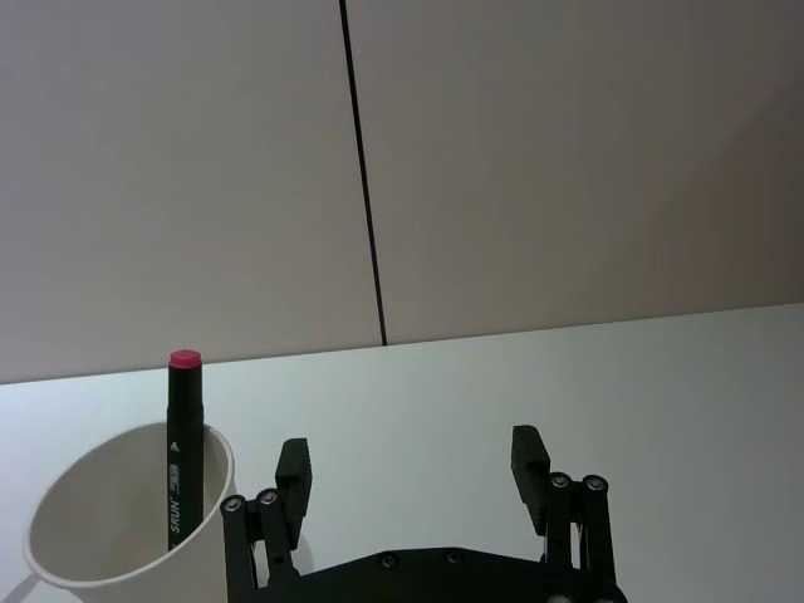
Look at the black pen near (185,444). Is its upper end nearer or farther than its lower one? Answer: nearer
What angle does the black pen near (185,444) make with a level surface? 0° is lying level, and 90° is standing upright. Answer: 69°
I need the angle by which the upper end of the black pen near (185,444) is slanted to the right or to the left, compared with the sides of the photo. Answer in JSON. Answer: {"direction": "none", "degrees": 0}
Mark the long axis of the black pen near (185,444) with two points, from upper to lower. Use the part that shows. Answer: (185,349) and (184,547)
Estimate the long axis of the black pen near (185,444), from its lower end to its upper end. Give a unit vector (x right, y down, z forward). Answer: (0.14, -0.94, -0.31)
